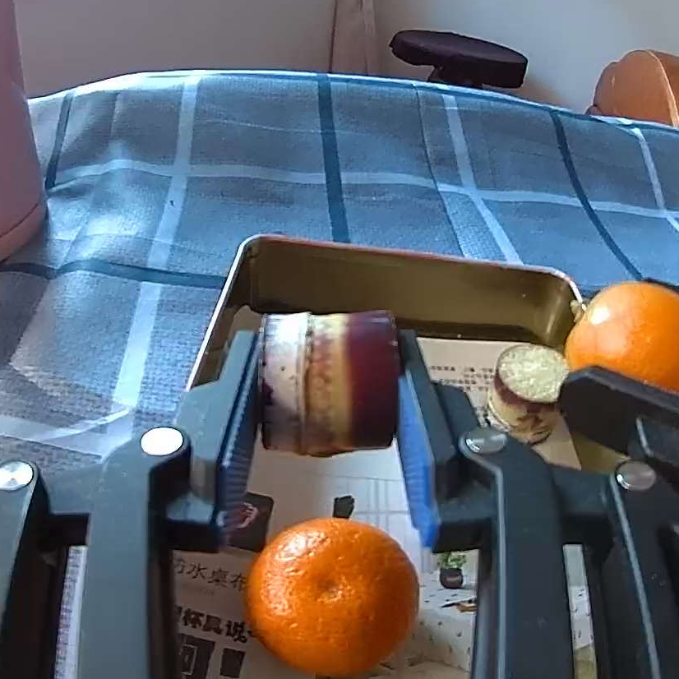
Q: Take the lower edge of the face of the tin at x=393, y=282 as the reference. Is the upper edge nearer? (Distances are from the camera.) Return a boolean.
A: True
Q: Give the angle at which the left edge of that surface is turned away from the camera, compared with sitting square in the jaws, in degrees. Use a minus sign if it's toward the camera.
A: 5
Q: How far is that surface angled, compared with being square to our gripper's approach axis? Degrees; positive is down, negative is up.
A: 17
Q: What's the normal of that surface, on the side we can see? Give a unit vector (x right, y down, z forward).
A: (-0.06, 0.72, -0.69)
